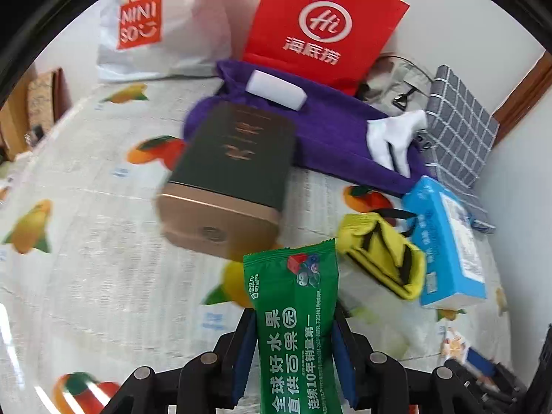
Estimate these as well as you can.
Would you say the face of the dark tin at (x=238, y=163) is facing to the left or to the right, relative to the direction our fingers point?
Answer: Right.
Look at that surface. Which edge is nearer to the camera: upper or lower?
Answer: Lower.
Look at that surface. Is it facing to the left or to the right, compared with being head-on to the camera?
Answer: Right.
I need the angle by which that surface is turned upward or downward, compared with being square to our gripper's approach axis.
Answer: 40 deg up.
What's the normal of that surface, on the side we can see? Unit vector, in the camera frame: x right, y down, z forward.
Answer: x=0.28, y=-0.57, z=-0.77
